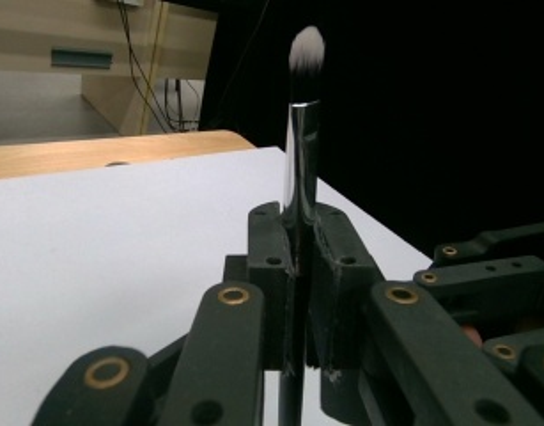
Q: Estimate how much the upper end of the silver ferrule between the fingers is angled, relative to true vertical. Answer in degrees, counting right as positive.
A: -22
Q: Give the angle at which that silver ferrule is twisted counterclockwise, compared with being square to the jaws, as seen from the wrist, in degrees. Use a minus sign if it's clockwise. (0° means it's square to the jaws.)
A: -1
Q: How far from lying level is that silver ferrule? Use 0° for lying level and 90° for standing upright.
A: 63 degrees
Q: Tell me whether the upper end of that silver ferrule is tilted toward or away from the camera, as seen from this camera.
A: toward the camera
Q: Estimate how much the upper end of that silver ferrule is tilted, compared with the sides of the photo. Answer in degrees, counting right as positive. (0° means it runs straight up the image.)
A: 2
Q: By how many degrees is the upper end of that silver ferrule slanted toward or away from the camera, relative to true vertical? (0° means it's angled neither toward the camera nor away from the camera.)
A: away from the camera by 17 degrees
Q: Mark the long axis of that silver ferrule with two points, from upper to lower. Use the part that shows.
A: <304, 101> and <298, 272>
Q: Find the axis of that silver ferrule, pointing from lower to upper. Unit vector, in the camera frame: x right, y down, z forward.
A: [0.02, -0.98, -0.21]
